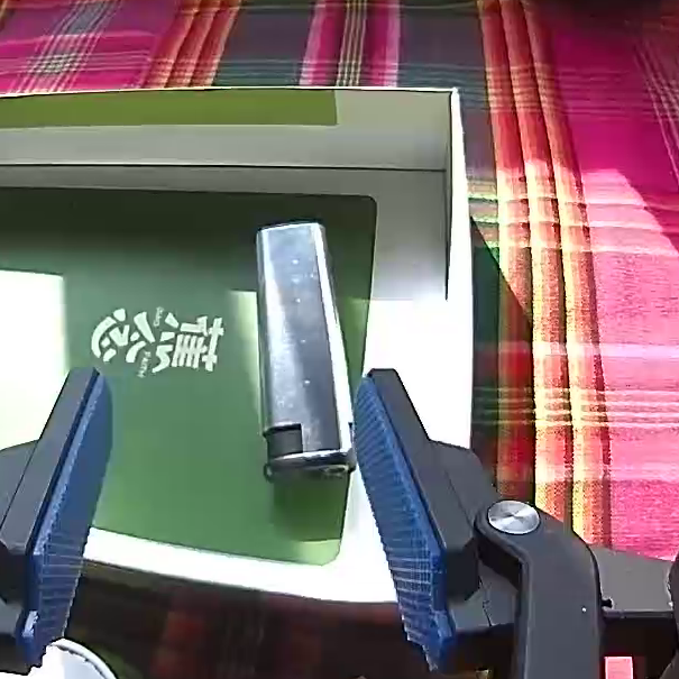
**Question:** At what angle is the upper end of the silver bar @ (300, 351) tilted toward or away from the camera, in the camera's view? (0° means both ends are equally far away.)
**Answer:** away from the camera by 30 degrees

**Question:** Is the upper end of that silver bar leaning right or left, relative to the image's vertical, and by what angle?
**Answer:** left by 4 degrees

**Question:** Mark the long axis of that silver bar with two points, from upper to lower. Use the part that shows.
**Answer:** (289, 222) and (309, 479)

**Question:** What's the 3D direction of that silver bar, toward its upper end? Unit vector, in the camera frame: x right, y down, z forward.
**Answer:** x=-0.10, y=-0.86, z=0.50

